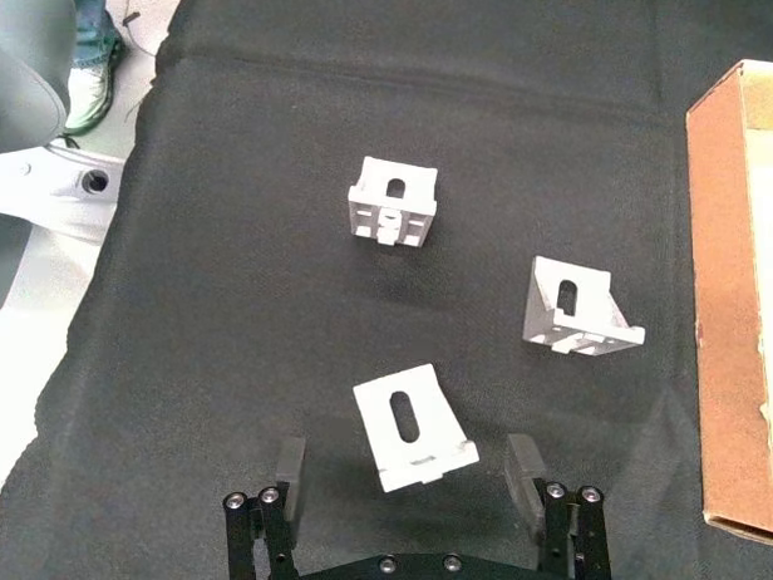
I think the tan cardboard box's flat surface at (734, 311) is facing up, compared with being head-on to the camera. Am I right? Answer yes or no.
yes

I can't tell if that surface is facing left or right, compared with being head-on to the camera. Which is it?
left

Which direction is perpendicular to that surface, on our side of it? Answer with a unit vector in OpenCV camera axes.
(-0.99, -0.13, -0.02)

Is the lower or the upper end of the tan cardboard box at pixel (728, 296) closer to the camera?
the lower end

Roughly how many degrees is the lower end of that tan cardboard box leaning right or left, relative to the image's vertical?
right by 1°

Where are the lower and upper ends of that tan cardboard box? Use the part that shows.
(732, 534) and (724, 65)

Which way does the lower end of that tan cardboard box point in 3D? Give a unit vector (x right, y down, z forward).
(-0.14, 0.97, -0.20)

